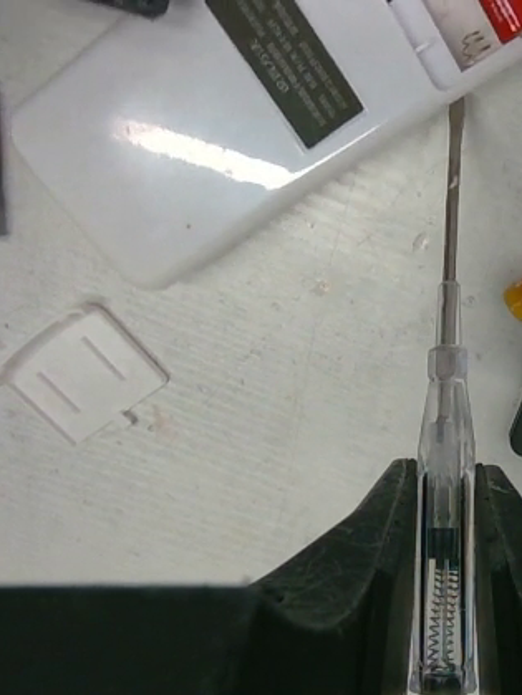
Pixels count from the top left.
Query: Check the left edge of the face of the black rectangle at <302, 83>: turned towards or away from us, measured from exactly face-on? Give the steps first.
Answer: Normal (right, down, forward): [-0.37, 0.43, -0.82]
Result: away from us
